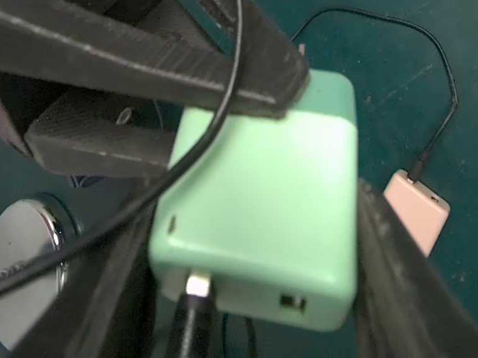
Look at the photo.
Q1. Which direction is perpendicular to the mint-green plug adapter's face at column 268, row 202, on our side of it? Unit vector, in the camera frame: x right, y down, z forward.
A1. x=0.00, y=-0.34, z=-0.94

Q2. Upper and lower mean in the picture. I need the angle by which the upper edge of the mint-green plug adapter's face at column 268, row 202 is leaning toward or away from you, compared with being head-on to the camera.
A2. 18 degrees away.

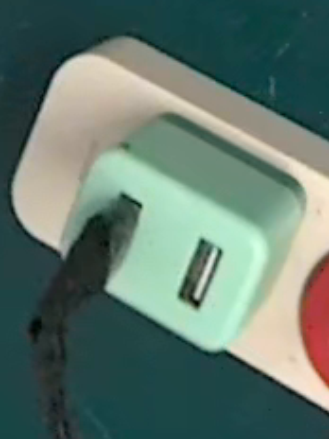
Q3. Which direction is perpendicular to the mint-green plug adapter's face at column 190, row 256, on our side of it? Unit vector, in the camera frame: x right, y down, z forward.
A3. x=-0.19, y=0.24, z=-0.95

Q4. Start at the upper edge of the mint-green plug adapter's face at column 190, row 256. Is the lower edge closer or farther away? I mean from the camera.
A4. Farther away.

